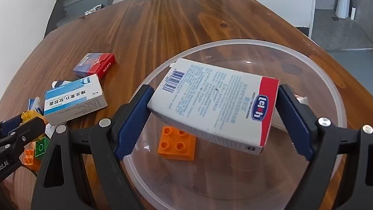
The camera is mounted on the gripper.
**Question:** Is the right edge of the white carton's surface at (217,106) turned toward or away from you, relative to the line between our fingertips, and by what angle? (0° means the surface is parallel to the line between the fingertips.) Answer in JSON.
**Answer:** {"direction": "toward", "degrees": 6}

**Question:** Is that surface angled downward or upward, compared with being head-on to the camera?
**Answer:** Up

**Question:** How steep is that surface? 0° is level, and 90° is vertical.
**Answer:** 8 degrees

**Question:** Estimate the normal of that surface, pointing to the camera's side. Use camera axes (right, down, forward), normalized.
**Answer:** [-0.22, -0.47, -0.85]

